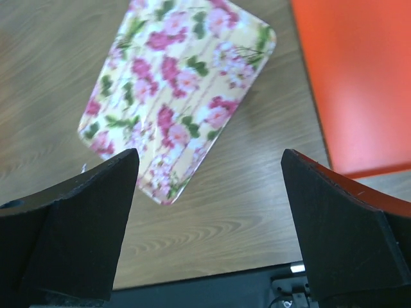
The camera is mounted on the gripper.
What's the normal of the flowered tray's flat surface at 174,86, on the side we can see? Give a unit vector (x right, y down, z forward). x=-0.33, y=0.10, z=-0.94
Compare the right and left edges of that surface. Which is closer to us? The right edge
